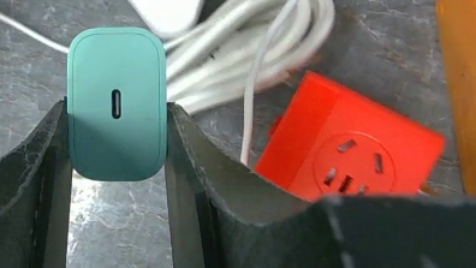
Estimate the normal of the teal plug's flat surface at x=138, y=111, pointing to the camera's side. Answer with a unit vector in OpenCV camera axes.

[0.13, 0.25, -0.96]

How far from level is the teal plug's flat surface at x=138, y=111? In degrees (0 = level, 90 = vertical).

18°

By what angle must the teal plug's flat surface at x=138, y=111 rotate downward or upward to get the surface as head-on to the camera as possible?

Turn it up by 12°

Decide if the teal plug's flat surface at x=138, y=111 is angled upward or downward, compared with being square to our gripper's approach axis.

Up

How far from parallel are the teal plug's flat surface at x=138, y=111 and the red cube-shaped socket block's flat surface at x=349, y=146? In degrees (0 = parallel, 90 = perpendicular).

19°

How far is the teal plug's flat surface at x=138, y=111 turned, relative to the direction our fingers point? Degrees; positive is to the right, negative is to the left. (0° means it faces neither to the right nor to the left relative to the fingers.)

-8

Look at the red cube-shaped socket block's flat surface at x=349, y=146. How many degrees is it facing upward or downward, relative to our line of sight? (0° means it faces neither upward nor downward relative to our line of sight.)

Down by 2°

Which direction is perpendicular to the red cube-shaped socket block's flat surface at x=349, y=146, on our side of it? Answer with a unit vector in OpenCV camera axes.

[-0.09, 0.01, -1.00]

